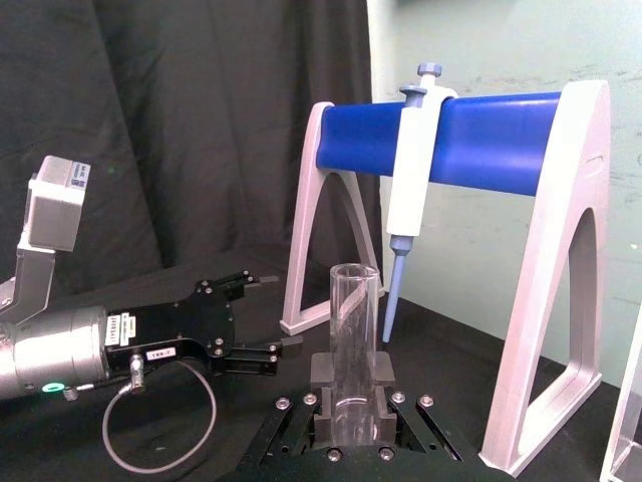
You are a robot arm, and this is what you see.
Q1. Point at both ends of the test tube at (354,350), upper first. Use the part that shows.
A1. (355,264) and (353,445)

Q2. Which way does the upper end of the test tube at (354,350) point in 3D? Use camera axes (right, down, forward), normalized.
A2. x=0.00, y=-0.99, z=-0.16

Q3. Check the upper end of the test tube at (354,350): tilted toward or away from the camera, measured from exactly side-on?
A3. Toward

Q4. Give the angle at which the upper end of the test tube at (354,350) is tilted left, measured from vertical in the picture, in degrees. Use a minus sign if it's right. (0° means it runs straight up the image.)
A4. -1

